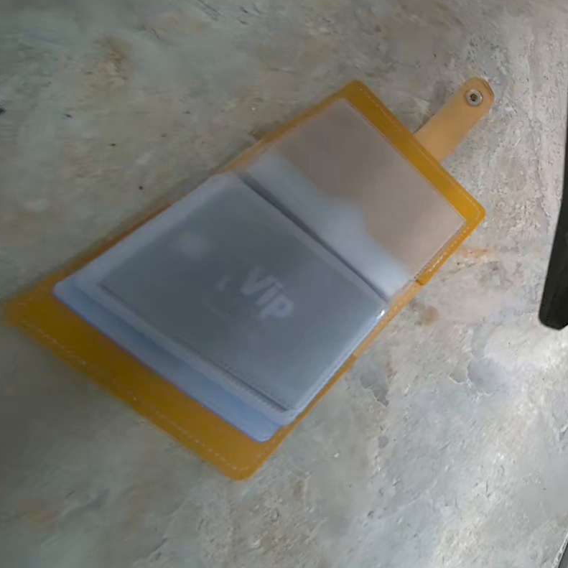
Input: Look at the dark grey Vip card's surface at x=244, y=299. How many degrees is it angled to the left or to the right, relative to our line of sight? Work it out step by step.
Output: Normal (right, down, forward): (0.04, -0.18, -0.98)
Result: 0°
